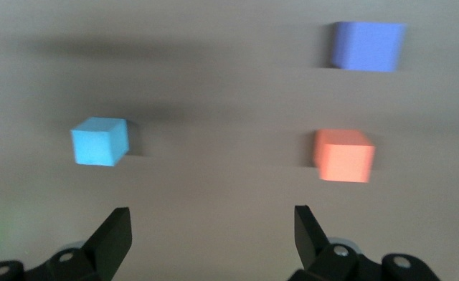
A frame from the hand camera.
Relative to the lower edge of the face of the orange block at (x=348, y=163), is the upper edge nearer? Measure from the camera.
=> yes
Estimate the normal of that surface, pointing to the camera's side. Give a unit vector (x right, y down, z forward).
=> x=-0.08, y=0.41, z=-0.91
